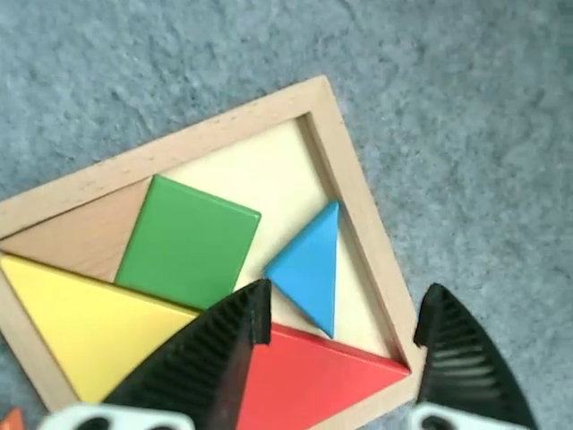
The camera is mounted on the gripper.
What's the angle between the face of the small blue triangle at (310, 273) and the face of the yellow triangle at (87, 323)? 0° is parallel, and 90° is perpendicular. 1 degree
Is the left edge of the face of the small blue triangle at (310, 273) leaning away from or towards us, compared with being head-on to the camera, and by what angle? towards by 15 degrees
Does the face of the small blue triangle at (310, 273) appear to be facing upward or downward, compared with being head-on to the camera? down
